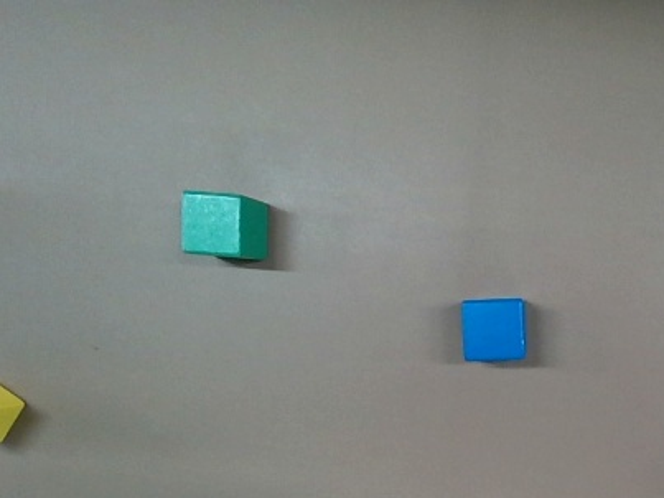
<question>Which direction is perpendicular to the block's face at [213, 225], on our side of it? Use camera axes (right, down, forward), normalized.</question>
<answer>x=-0.32, y=-0.07, z=-0.94</answer>
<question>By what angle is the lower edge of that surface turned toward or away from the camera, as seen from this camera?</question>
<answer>6 degrees toward</answer>
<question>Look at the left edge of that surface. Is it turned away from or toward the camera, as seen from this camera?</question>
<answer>away</answer>
